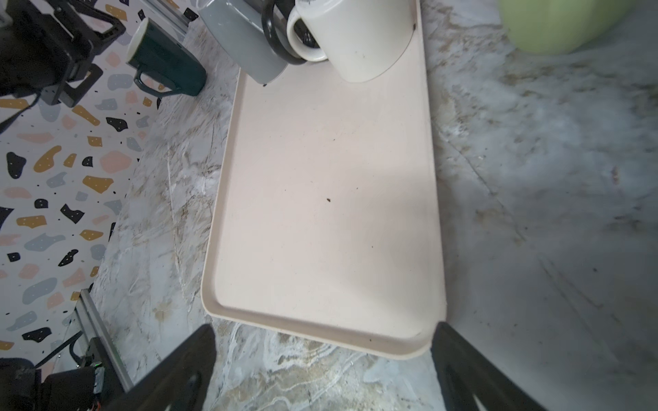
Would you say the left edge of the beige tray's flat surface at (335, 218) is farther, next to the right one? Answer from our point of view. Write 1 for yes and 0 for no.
1
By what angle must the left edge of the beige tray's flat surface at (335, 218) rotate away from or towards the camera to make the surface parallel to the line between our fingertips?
Turn it towards the camera by 33 deg
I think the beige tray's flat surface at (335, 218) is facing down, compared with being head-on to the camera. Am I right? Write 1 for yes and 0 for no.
0
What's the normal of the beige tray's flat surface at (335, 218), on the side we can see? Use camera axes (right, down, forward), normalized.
x=-0.53, y=-0.26, z=-0.81
